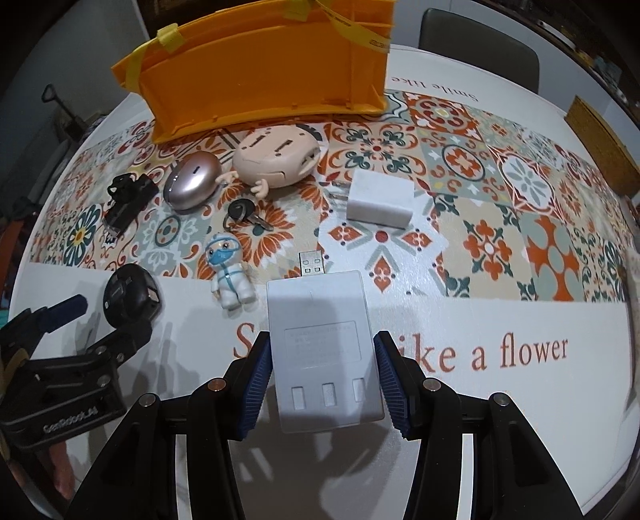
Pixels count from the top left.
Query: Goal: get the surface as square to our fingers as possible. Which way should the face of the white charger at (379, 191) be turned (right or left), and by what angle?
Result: Turn it 1 deg right.
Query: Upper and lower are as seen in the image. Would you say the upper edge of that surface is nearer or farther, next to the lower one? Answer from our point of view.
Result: Farther.
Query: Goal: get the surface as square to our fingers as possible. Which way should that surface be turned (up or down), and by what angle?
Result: Turn it 34 deg down.
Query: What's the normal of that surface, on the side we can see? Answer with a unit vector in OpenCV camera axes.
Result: x=-0.02, y=-0.39, z=-0.92
